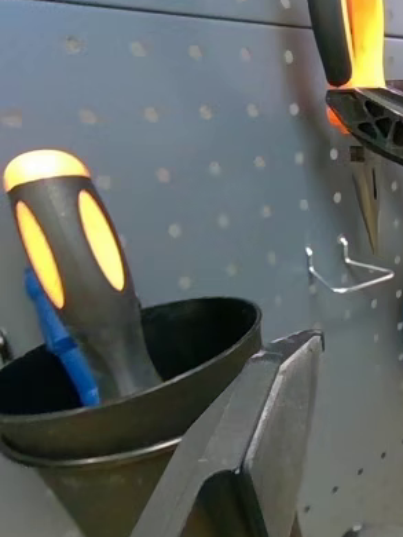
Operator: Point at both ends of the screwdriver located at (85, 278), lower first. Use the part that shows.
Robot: (132, 393) and (32, 151)
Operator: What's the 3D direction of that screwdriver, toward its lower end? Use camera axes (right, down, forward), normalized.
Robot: x=0.30, y=0.95, z=0.04
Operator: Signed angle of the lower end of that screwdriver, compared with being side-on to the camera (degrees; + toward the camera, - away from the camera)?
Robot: 0
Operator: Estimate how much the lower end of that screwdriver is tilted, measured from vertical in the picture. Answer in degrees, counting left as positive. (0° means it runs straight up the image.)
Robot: -22
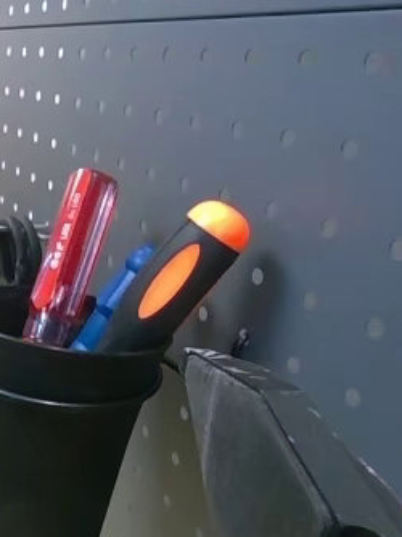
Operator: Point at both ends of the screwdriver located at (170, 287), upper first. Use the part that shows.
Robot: (239, 212) and (107, 356)
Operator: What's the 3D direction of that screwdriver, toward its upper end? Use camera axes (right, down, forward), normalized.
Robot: x=0.65, y=-0.74, z=-0.17
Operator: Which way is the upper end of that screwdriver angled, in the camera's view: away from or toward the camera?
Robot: toward
